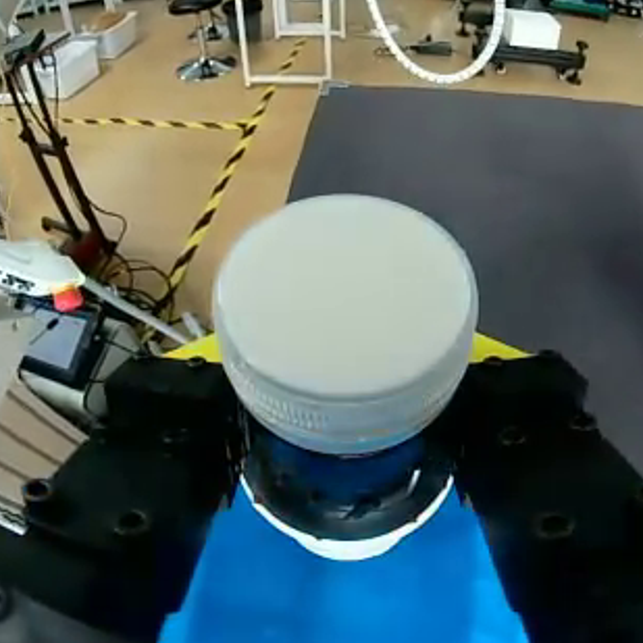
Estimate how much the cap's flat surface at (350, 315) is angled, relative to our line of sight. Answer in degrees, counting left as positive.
0

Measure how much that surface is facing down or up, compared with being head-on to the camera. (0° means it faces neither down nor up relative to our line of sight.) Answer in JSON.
{"direction": "up", "degrees": 26}

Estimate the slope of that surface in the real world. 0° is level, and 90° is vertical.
7°

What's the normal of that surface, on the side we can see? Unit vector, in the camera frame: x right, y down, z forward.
(-0.06, -0.42, -0.91)

